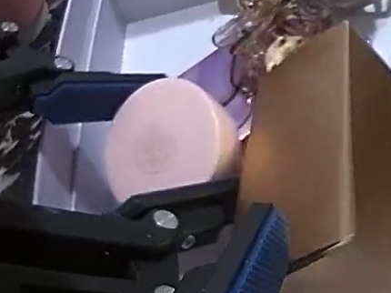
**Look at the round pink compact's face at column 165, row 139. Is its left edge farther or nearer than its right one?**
farther

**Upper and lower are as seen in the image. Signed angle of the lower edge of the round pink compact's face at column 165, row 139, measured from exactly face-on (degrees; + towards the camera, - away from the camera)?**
25

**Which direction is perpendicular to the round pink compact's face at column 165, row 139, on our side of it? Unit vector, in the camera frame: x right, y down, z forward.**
[-0.32, -0.38, -0.87]

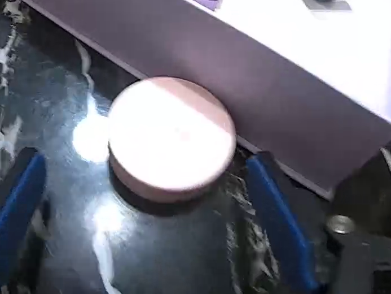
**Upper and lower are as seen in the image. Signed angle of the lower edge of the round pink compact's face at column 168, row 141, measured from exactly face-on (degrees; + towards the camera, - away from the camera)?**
25

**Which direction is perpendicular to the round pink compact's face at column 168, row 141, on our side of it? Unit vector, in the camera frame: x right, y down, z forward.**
[0.24, -0.41, -0.88]

